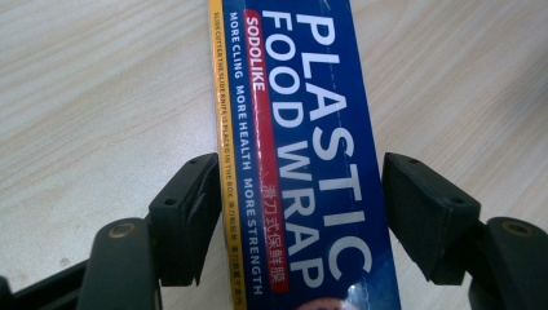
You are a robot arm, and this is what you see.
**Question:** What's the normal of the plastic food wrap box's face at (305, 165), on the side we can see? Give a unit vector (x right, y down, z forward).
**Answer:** (0.20, -0.20, -0.96)

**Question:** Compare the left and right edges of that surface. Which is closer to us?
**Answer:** the left edge

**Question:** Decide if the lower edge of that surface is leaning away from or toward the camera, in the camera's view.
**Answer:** toward the camera

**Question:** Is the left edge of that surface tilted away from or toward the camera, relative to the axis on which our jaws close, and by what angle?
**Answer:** toward the camera by 12°

